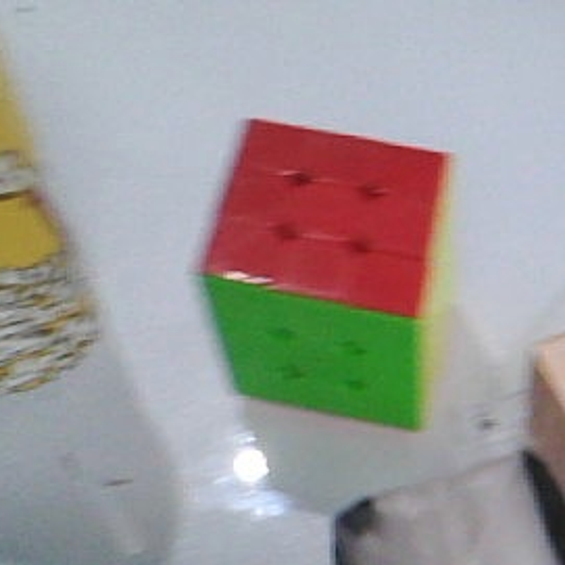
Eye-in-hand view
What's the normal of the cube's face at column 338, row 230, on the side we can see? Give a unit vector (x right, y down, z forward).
x=-0.11, y=-0.62, z=-0.78
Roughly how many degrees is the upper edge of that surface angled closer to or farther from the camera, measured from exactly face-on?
farther from the camera by 41°
